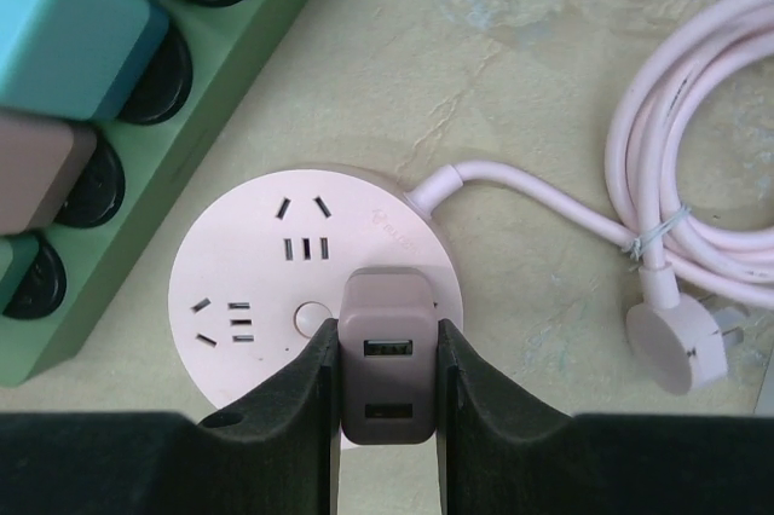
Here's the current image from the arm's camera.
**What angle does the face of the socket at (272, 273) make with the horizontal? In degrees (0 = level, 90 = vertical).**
2 deg

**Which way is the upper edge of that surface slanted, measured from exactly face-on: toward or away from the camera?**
Toward

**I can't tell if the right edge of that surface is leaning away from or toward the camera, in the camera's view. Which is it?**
Toward

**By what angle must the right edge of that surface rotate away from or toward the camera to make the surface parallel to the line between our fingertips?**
Turn it away from the camera by 3 deg

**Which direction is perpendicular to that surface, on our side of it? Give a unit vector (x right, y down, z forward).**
[-0.08, 0.26, -0.96]

